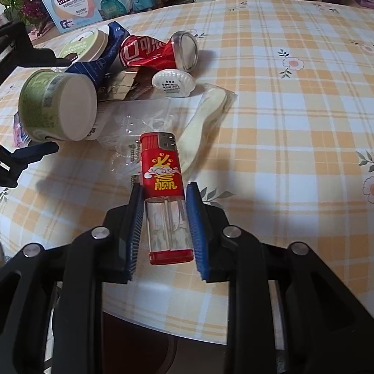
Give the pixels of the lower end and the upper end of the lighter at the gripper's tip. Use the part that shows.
column 174, row 263 and column 157, row 131
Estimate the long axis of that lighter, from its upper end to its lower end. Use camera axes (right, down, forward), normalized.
(0.17, 0.88, -0.44)
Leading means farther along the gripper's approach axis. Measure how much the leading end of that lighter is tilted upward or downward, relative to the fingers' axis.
35° upward.
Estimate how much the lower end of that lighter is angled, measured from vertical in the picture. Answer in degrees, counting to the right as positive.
8
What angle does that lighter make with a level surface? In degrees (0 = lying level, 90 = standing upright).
2°.
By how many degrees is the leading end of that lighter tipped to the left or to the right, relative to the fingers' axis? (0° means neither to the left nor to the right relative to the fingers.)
8° to the left.
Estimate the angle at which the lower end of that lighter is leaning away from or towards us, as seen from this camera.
27° towards us.
